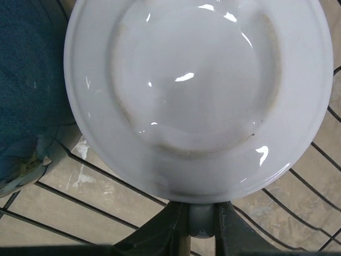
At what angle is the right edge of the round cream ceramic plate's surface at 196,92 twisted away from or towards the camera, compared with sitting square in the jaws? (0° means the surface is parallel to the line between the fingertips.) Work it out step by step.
Normal (right, down, forward): (-0.07, 0.13, -0.99)
Line between the fingertips: (0.99, 0.00, -0.16)
Result: 5° away from the camera
